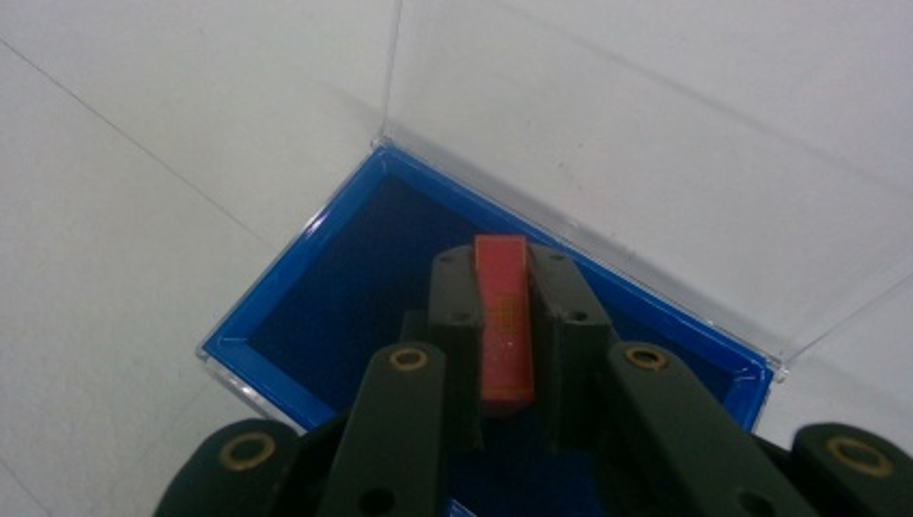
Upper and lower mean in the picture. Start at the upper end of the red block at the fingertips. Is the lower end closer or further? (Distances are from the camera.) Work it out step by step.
Ends: lower column 511, row 410; upper column 499, row 234
Axis, upper to lower (right, down, forward): x=0.02, y=0.89, z=-0.45
Result: Closer

